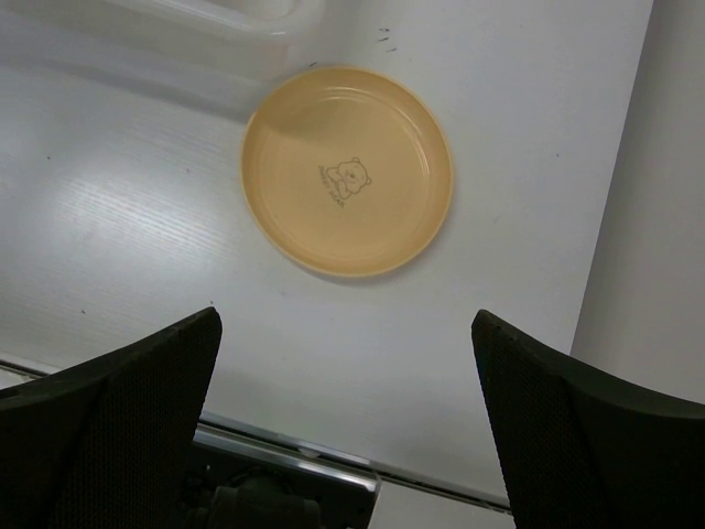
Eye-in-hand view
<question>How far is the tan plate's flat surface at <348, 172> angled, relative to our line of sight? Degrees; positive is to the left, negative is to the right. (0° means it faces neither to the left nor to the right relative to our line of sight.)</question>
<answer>-10</answer>
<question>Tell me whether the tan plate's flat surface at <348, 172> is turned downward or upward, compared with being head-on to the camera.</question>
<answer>up</answer>
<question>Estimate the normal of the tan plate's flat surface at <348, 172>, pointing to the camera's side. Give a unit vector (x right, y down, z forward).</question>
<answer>[0.18, -0.08, -0.98]</answer>
